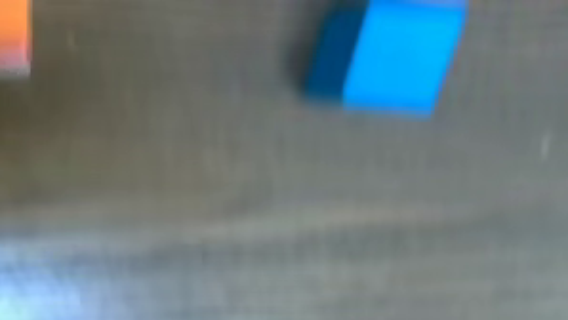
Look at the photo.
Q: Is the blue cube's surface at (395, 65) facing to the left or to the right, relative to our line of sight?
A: Right.
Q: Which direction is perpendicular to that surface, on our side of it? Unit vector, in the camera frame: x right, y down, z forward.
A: (0.35, 0.12, -0.93)
